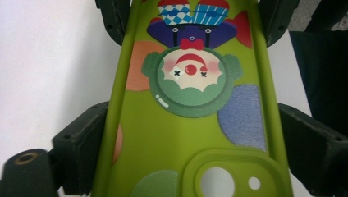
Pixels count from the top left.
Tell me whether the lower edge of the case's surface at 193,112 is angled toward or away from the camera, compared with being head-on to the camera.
Toward the camera.
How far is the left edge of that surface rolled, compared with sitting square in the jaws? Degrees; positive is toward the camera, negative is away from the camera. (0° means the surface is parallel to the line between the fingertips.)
-2
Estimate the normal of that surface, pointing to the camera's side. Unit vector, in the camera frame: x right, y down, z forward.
[-0.03, -0.37, -0.93]
